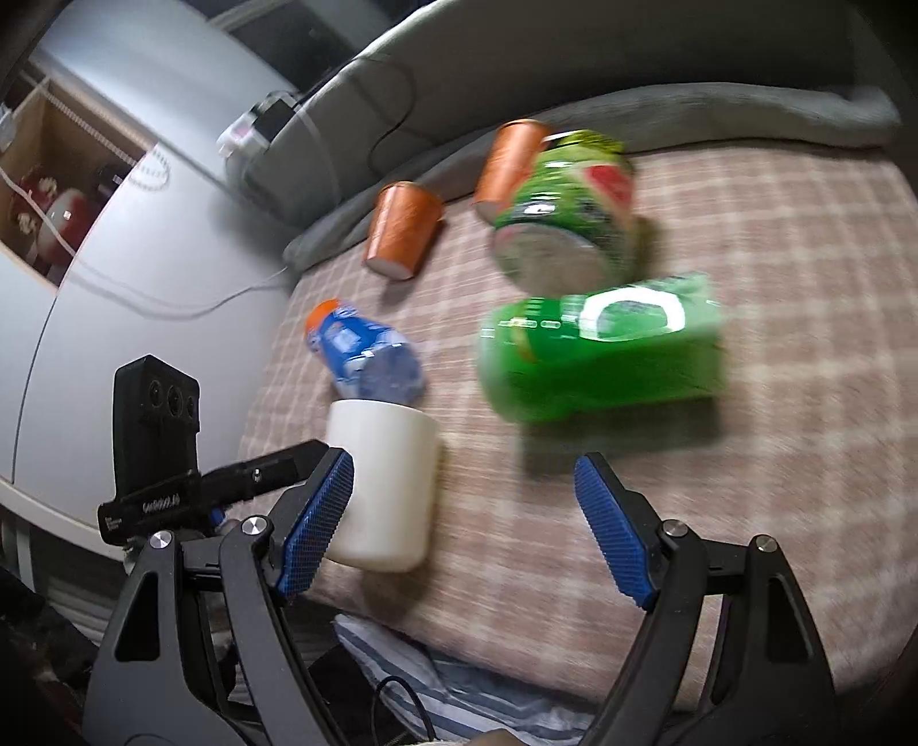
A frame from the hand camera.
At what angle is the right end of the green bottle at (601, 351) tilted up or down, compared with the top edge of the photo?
up by 10°
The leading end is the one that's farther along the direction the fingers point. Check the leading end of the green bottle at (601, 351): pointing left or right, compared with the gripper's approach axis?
left
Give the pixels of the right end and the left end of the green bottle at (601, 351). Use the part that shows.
(723, 328) and (477, 373)
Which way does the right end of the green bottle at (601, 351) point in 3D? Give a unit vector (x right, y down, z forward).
(0.86, -0.15, -0.49)
